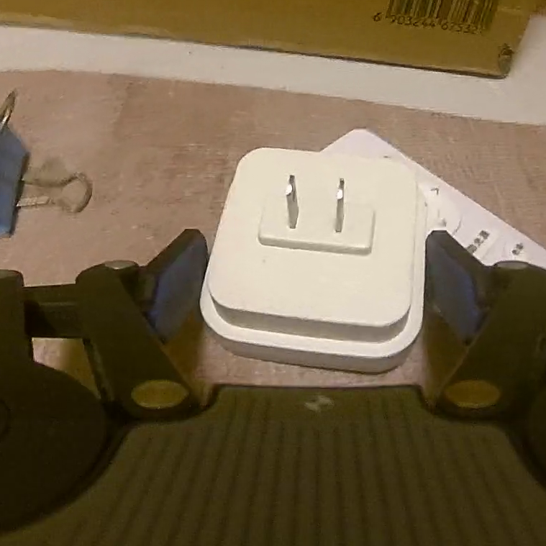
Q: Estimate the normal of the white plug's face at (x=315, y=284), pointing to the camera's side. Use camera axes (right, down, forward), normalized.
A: x=-0.05, y=-0.49, z=-0.87
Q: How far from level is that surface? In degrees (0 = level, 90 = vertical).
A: 8°.
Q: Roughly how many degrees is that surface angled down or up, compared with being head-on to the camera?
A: Up by 28°.
